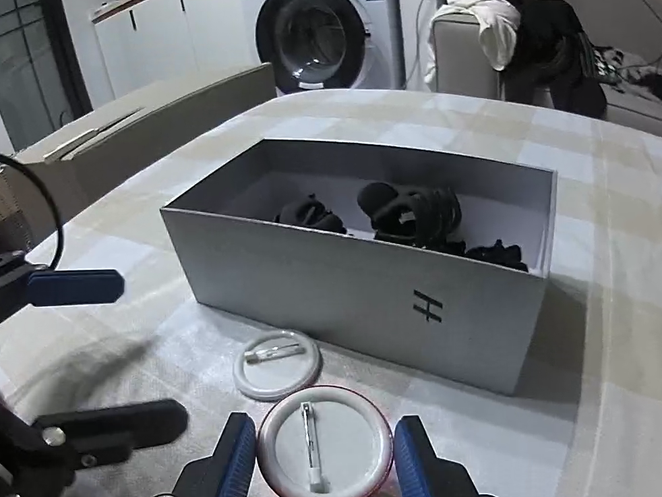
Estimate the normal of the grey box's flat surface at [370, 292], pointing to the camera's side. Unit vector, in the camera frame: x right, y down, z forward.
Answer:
x=-0.46, y=0.52, z=-0.71
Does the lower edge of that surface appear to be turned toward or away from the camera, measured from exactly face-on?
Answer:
away
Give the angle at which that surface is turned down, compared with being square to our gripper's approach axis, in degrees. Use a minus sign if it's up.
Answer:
31
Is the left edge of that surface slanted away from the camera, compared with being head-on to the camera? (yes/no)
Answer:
yes
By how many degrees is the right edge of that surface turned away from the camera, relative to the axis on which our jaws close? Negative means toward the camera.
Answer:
-28
